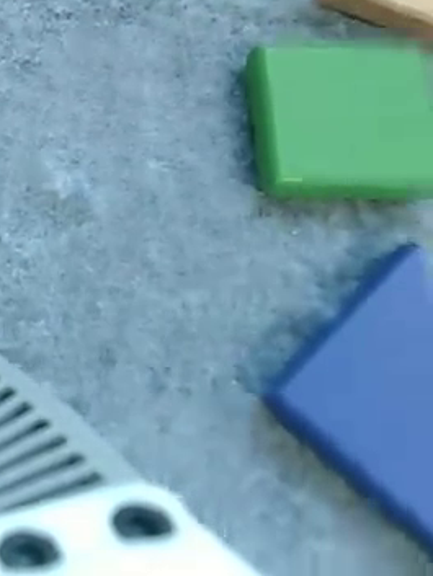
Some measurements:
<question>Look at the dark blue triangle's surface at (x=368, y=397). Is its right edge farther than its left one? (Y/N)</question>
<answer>Y</answer>
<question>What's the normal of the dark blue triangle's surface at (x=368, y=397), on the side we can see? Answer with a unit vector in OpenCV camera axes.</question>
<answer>x=0.30, y=-0.23, z=-0.93</answer>
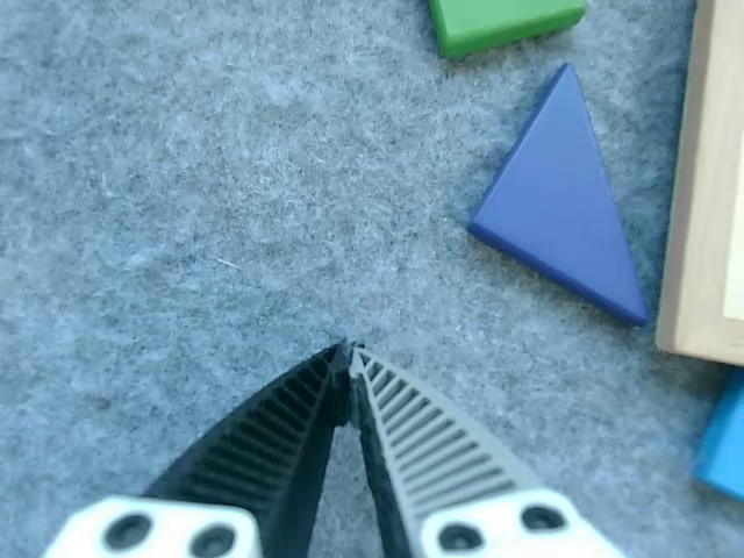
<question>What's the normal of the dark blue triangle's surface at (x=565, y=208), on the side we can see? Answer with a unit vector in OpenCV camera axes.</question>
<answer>x=-0.04, y=-0.06, z=-1.00</answer>
